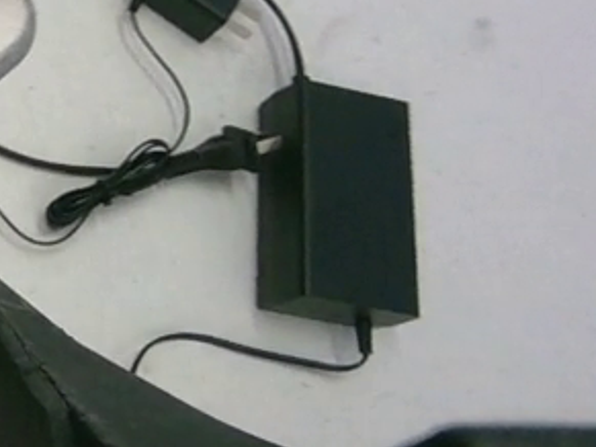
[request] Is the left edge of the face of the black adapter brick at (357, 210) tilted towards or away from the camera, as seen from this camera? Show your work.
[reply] Normal (right, down, forward): (0.54, -0.24, -0.81)
Result: Towards.
